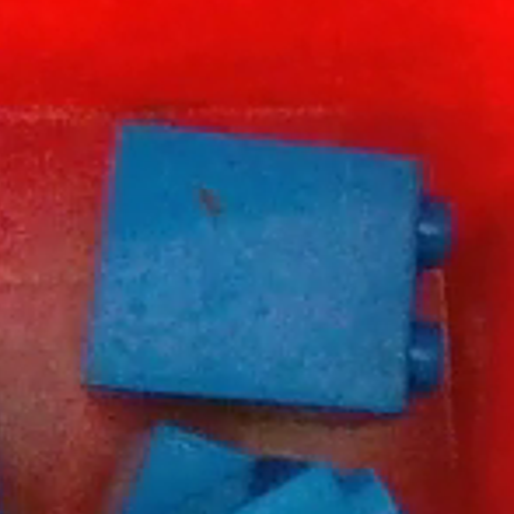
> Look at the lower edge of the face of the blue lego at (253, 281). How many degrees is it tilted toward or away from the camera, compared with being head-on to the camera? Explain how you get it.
Normal (right, down, forward): x=0.10, y=-0.14, z=-0.99
Result: toward the camera by 7 degrees
